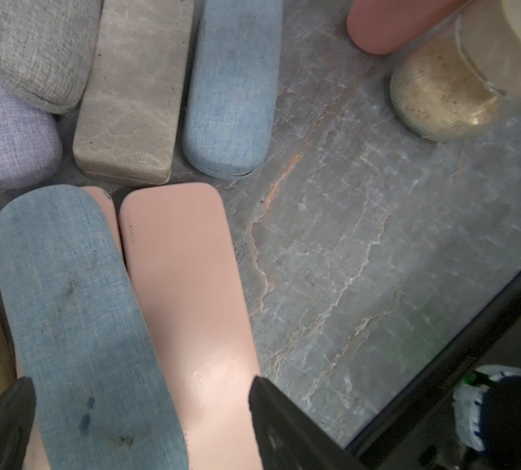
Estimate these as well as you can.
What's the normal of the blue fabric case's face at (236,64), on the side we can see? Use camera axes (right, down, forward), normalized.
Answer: (0.39, -0.20, -0.90)
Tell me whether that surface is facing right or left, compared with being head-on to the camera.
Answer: Right.
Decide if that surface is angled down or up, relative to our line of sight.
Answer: Up.
